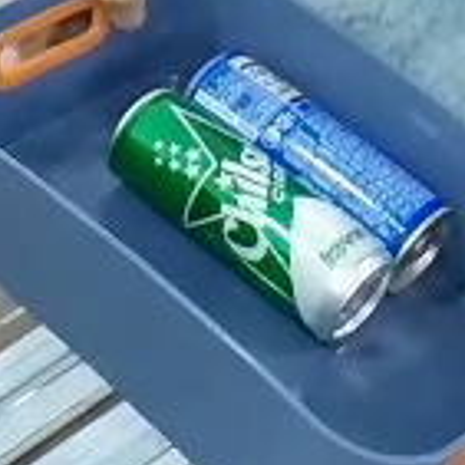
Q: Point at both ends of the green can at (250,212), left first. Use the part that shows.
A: (125,116) and (371,313)
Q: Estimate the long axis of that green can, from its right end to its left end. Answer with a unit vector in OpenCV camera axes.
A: [-0.72, -0.59, 0.36]
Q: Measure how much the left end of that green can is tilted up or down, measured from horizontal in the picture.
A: 39 degrees up.
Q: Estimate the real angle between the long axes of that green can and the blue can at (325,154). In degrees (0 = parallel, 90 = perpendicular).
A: 2 degrees.
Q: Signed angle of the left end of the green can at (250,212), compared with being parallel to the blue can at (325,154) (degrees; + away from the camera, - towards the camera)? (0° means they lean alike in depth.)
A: -2
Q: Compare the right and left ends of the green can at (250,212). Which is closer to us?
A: Right.
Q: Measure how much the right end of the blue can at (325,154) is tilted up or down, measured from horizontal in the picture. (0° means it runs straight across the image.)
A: 37 degrees down.
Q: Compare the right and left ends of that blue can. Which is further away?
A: Left.
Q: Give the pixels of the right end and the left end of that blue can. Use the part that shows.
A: (442,247) and (203,66)
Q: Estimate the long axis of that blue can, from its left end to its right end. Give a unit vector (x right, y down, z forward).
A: [0.72, 0.58, -0.38]
